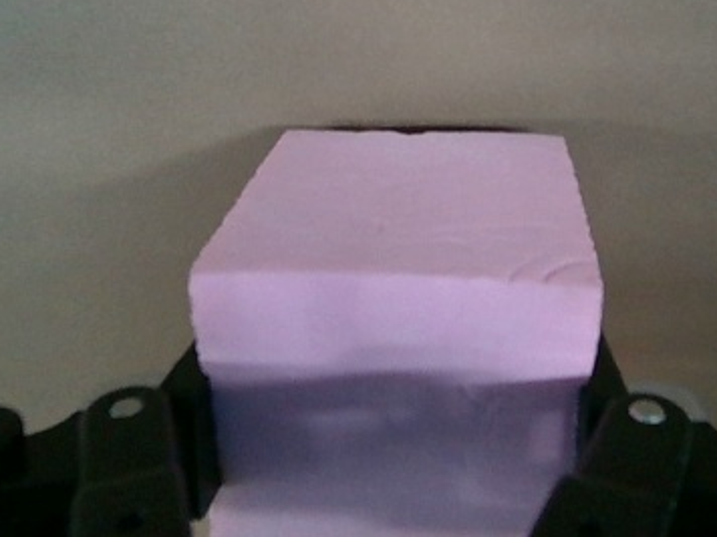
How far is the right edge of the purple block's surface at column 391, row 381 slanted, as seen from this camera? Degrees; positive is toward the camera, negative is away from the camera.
5
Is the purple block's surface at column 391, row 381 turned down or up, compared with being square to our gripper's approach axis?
Down.
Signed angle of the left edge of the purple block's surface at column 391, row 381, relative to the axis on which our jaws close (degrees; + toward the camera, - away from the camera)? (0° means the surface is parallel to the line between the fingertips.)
0
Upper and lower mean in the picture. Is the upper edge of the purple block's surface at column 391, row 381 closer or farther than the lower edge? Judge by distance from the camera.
Closer.
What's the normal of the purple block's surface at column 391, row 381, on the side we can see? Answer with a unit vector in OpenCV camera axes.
(-0.12, 0.48, -0.87)
